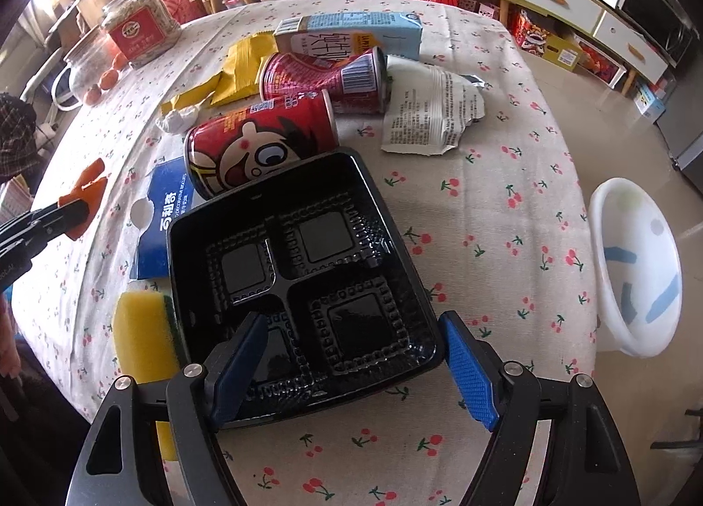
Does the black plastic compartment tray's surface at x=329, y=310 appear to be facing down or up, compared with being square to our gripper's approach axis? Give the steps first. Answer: Normal (right, down, forward): (-0.04, -0.31, -0.95)
Fingers: (0.01, -0.29, 0.96)
Result: Up
